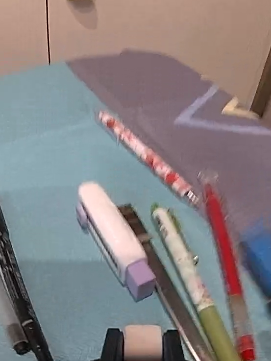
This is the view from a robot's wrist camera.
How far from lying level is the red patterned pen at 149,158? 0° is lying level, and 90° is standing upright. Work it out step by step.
Ends: right 199,205; left 98,113
Axis, left to right (right, down, forward): [0.58, 0.60, -0.55]
Up: [0.07, -0.74, -0.67]
Result: 2°
